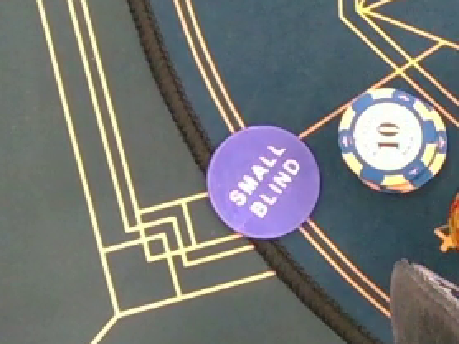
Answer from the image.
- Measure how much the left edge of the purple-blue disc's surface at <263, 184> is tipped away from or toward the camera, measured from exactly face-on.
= 5° toward
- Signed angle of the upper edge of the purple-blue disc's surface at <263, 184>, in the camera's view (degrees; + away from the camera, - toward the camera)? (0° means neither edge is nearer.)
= 5
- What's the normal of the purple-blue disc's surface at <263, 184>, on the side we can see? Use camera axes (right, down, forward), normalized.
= x=0.04, y=-0.10, z=-0.99
